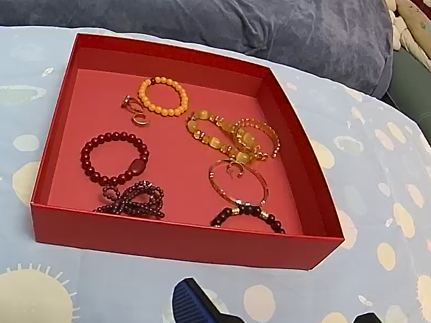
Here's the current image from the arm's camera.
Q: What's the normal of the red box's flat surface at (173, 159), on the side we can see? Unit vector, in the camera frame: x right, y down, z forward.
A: (0.34, -0.68, -0.65)
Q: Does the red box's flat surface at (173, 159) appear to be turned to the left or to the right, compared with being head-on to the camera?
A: Right
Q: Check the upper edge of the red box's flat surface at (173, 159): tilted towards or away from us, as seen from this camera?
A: Away
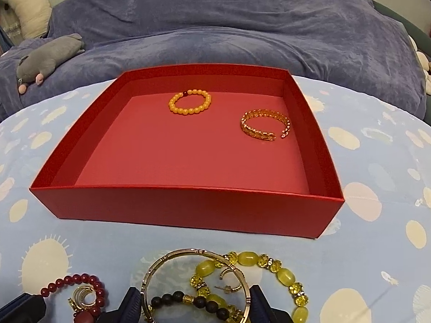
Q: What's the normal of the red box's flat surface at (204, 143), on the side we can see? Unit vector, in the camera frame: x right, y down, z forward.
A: (-0.02, -0.73, -0.69)
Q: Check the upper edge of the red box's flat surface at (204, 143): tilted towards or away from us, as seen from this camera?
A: Away
